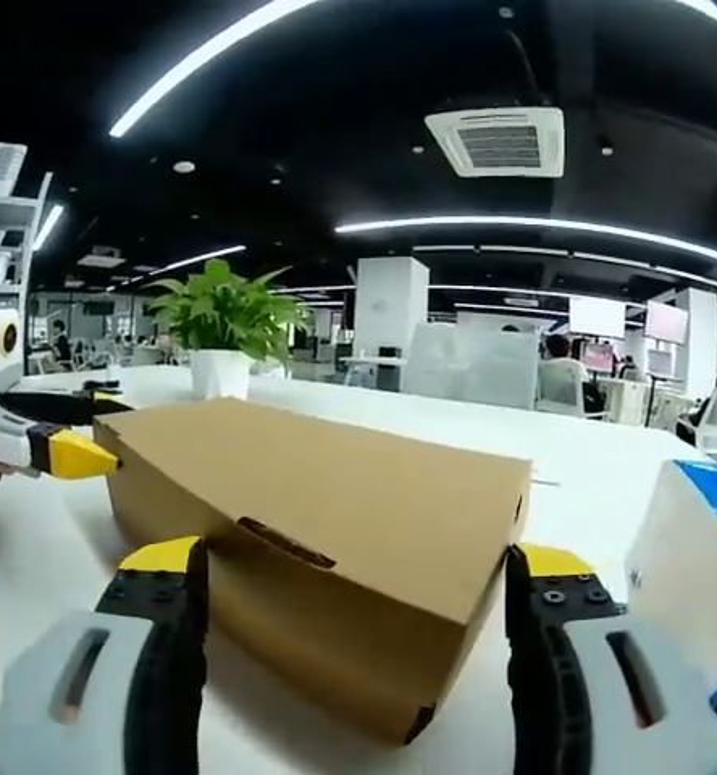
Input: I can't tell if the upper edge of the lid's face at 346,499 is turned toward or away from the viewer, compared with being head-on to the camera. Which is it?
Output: away from the viewer
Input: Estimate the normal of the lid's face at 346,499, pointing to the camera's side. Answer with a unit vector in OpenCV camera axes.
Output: x=0.06, y=-0.98, z=-0.17
